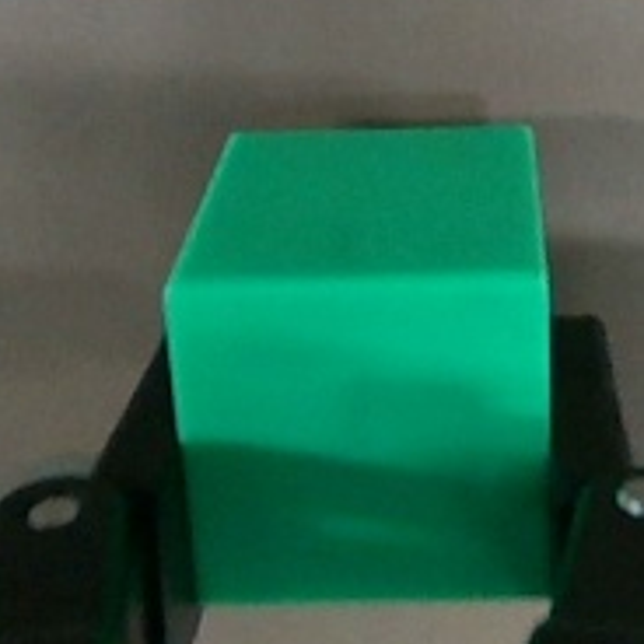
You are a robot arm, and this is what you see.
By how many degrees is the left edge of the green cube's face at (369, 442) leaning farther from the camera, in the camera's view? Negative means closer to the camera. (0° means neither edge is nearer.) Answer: 6
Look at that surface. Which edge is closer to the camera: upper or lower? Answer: Upper.
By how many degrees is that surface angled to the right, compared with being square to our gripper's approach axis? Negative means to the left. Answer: -2
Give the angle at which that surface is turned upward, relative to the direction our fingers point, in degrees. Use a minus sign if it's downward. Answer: 0
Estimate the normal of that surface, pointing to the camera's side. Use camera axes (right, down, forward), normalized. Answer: [-0.12, 0.41, -0.90]
